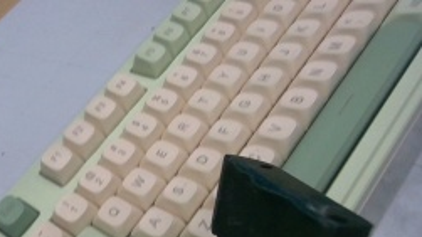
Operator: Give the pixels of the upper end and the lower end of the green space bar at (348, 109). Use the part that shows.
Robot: (407, 18) and (303, 183)
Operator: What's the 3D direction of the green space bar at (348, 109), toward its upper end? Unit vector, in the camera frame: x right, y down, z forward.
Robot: [0.46, -0.67, 0.59]
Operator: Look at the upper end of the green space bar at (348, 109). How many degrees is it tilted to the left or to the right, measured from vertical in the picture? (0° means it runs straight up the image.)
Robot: 32° right
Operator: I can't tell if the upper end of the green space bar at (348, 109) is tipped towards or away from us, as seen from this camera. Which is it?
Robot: Away
